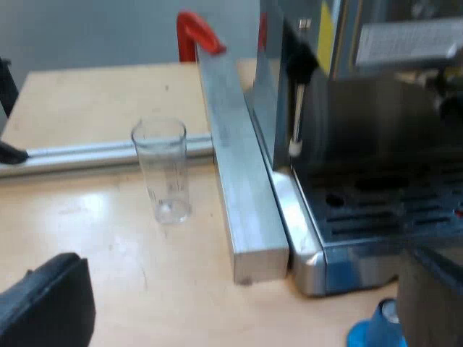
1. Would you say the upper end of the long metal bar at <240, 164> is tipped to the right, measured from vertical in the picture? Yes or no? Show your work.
Ends: upper <210, 44>; lower <269, 280>
Result: no
